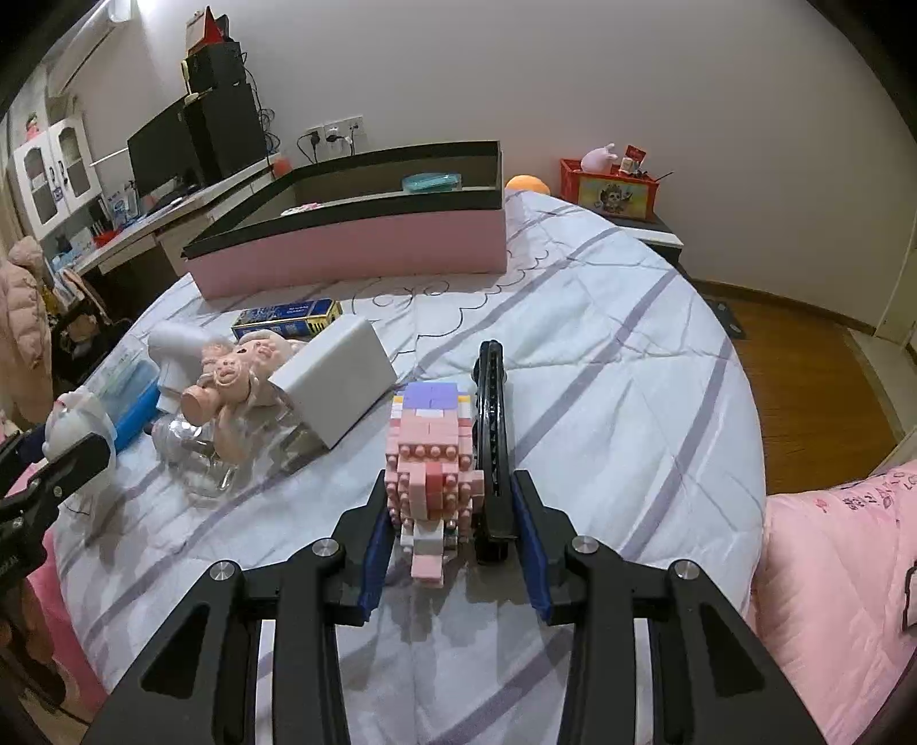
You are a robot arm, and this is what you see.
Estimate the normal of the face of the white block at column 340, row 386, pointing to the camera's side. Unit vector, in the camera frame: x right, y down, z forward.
[0.76, 0.15, -0.63]
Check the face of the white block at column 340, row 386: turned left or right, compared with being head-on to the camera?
right
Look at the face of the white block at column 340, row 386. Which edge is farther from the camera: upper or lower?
the lower edge
